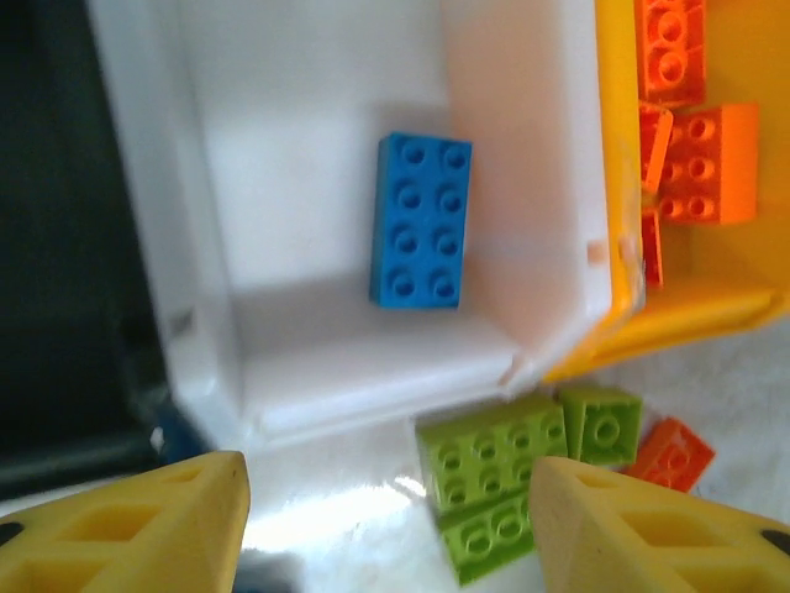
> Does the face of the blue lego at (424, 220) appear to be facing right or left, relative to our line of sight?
right
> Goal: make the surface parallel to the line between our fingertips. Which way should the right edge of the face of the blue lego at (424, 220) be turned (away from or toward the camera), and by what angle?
turn it 11 degrees toward the camera
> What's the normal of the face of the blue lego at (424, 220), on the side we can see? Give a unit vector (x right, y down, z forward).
[0.20, 0.12, -0.97]
